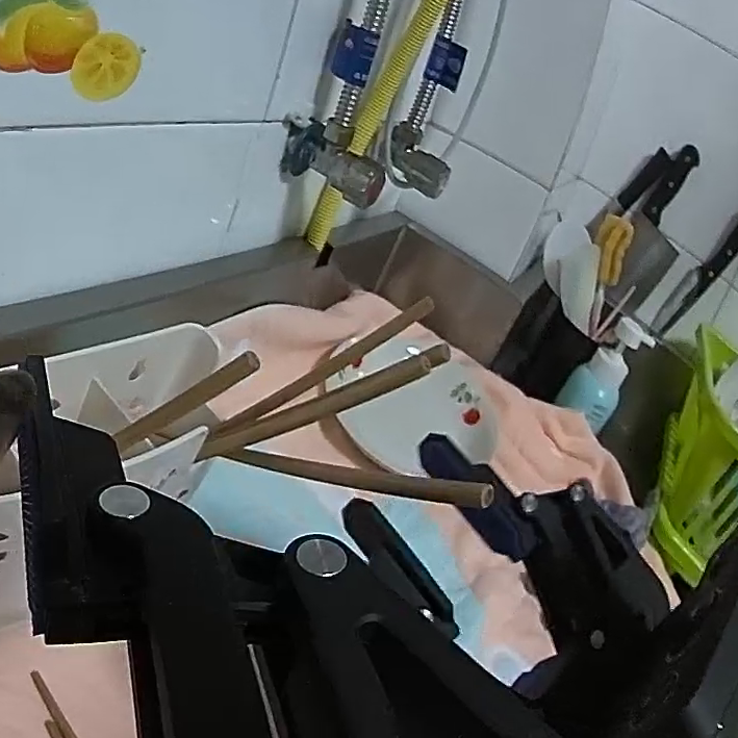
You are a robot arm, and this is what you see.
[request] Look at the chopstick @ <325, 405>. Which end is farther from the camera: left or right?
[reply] left
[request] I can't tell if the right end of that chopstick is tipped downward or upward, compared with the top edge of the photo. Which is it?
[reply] up
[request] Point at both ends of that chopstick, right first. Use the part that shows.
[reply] <450, 351> and <197, 451>
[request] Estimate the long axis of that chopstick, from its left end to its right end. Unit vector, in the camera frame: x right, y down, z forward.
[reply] x=0.79, y=-0.32, z=-0.52
